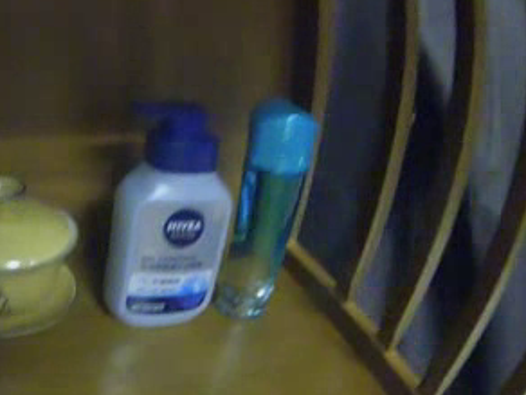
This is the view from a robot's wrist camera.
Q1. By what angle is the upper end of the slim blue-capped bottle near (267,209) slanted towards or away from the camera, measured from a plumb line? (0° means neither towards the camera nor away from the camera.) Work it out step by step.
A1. Ends: upper (286,99); lower (236,318)
Axis, lower to upper (right, down, forward): x=0.21, y=-0.88, z=-0.43
Up: x=0.24, y=-0.88, z=-0.40
Result: towards the camera by 2 degrees

